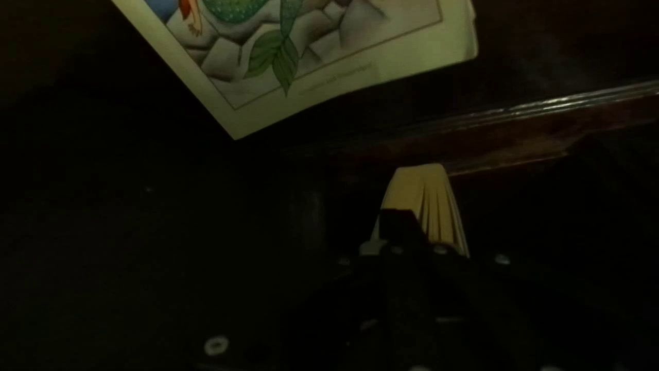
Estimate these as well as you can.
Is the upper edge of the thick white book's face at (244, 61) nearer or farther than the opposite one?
Nearer.
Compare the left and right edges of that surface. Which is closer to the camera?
The right edge.
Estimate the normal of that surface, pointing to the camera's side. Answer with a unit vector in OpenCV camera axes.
[-0.17, 0.67, -0.72]
